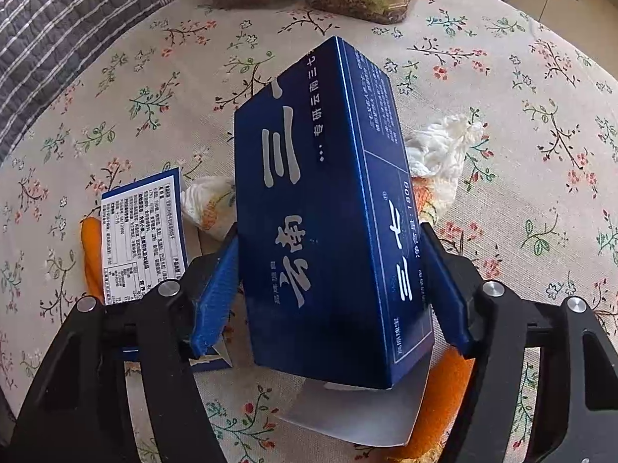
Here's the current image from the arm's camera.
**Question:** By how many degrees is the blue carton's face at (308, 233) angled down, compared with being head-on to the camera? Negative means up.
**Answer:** 0

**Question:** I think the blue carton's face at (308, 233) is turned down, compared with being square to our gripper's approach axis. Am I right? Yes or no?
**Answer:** No.

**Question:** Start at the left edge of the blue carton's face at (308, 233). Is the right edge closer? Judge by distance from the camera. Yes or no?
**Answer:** Yes.

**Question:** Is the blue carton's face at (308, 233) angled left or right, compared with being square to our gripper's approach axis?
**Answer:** Left.

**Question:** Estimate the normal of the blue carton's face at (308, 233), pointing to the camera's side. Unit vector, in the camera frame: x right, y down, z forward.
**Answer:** [-0.63, 0.00, -0.77]

